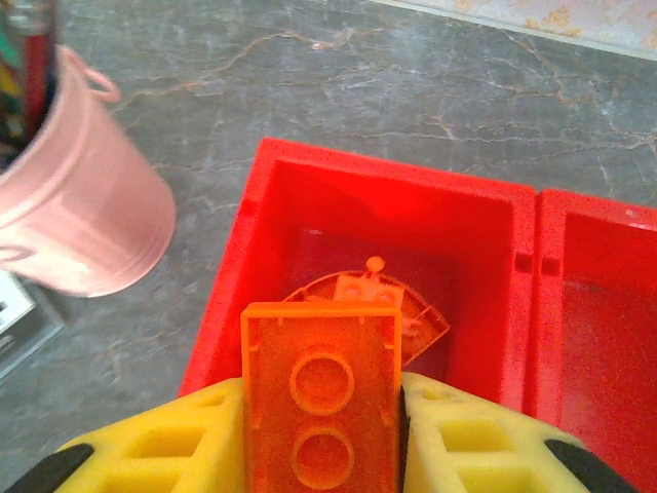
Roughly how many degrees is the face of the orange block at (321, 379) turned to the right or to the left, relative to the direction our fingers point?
1° right.
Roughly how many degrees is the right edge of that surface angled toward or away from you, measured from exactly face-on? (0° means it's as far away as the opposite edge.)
0°.
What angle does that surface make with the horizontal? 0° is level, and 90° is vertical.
21°.
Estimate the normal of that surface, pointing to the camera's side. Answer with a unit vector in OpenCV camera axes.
x=0.01, y=0.02, z=-1.00
